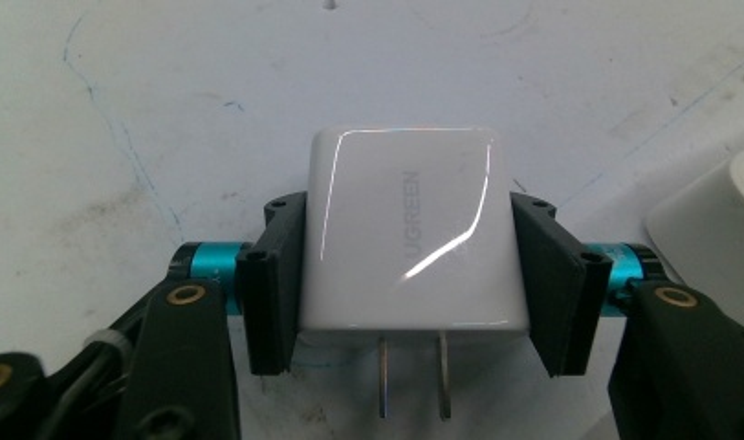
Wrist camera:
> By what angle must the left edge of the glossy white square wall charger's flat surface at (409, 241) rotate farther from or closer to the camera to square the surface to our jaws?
Turn it 1° closer to the camera
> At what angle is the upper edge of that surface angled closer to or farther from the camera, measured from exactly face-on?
18° farther from the camera
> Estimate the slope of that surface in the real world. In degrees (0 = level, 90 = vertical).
3°
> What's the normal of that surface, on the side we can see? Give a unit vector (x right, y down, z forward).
x=-0.01, y=-0.36, z=-0.93
